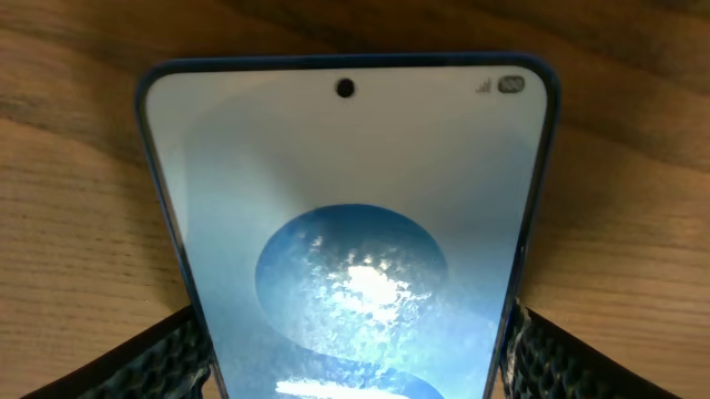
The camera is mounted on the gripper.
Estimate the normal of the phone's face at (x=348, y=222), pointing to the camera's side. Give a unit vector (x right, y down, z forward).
(-0.02, 0.40, -0.91)

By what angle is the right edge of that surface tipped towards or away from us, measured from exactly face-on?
Towards by 2°.

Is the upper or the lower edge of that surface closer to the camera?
Upper.

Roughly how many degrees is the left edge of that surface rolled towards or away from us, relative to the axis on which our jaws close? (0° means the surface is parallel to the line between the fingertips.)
0°.

